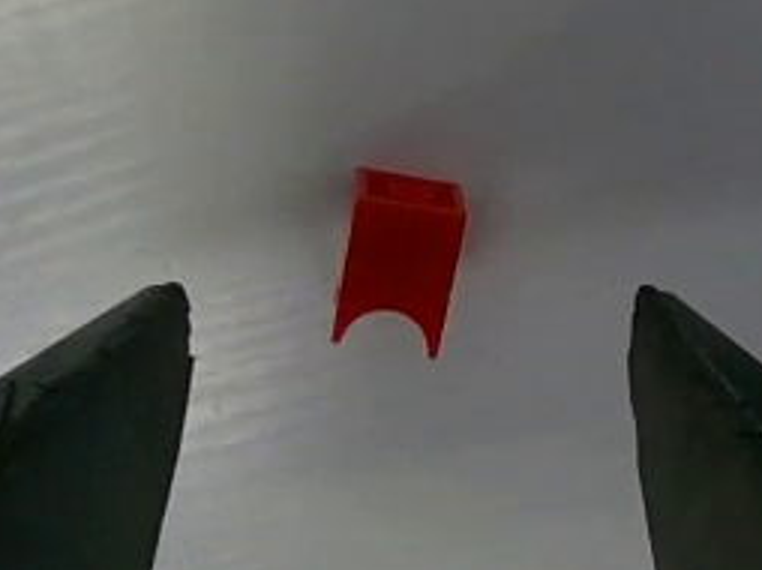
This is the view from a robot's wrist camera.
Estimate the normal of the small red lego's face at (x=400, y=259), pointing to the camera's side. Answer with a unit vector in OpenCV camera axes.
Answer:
(0.01, 0.42, -0.91)
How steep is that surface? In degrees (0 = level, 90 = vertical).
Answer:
4 degrees
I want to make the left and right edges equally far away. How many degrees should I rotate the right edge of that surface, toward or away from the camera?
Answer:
turn it toward the camera by 2 degrees
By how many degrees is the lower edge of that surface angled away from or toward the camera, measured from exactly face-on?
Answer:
away from the camera by 24 degrees
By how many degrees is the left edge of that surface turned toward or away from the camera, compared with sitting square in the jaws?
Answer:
toward the camera by 4 degrees
